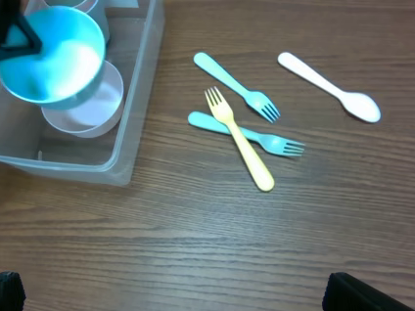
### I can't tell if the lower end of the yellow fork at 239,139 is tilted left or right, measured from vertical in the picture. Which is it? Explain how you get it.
Ends: lower 270,190; upper 209,88
Result: Right.

